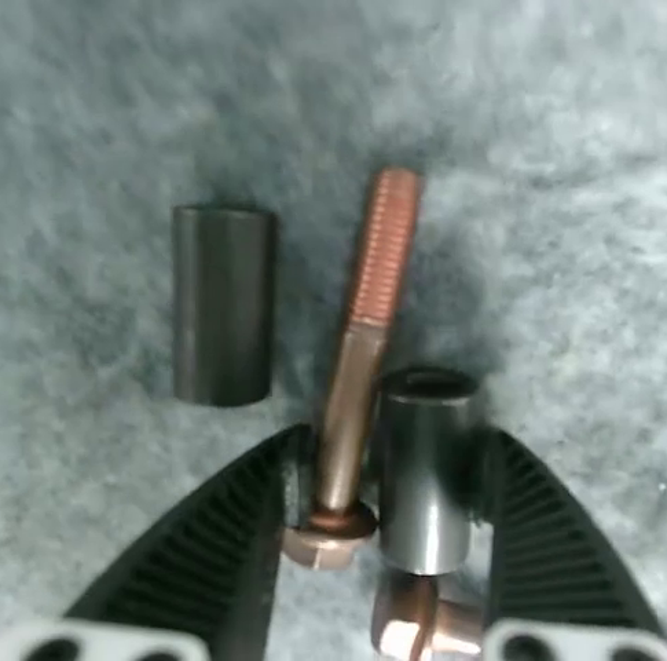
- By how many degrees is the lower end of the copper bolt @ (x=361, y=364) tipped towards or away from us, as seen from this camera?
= Away by 13°.
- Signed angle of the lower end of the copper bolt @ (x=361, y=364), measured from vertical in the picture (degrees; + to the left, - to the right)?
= 11
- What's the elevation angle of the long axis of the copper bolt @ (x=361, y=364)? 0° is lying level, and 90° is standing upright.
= 6°.
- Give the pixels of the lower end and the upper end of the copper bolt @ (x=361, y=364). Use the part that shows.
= (x=321, y=569) and (x=399, y=168)
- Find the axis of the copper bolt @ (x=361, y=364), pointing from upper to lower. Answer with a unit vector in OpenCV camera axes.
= [-0.18, 0.97, 0.15]
